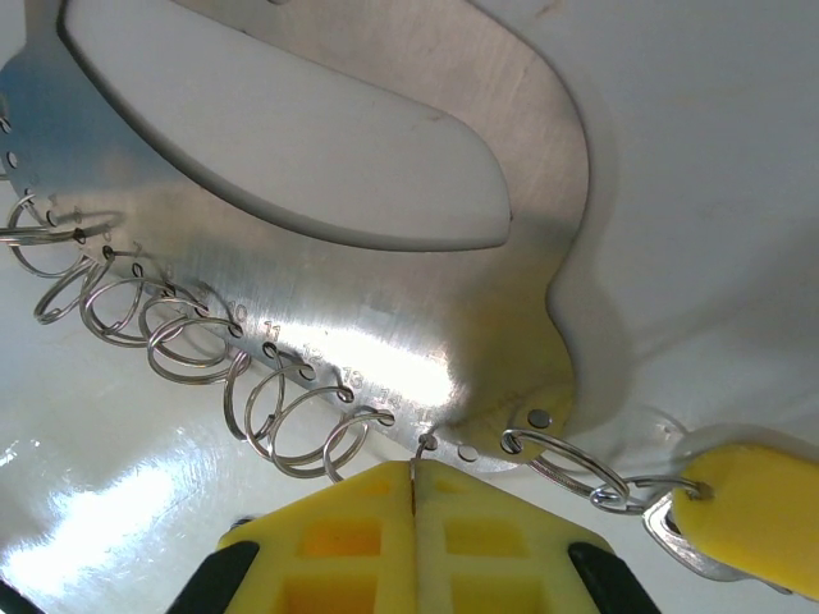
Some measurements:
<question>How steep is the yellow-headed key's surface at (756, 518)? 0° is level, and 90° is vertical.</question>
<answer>21°</answer>
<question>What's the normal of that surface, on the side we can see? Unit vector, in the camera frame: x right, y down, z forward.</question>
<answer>x=-0.47, y=0.03, z=-0.88</answer>
